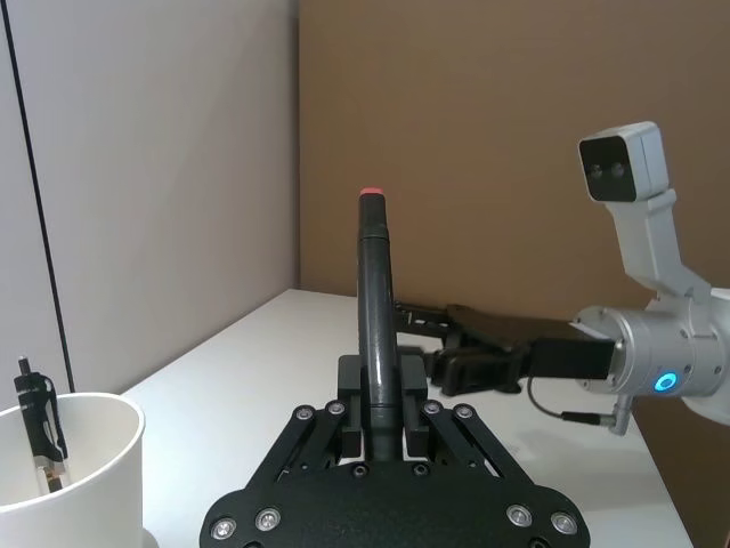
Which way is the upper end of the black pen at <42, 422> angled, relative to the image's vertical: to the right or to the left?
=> To the left.
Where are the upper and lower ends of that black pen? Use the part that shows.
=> <24, 356> and <60, 489>
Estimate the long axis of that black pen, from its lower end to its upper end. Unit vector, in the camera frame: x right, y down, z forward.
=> [-0.32, -0.94, 0.09]
